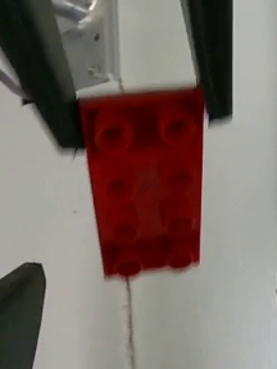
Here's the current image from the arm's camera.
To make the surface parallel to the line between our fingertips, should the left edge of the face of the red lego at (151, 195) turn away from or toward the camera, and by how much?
turn it away from the camera by 7°
